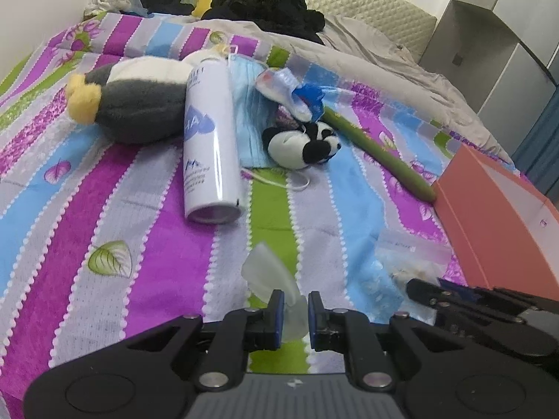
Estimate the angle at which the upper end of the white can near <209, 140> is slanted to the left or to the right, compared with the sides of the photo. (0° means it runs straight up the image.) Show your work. Ends: upper <207, 58>; lower <216, 223>
Result: 3 degrees to the left
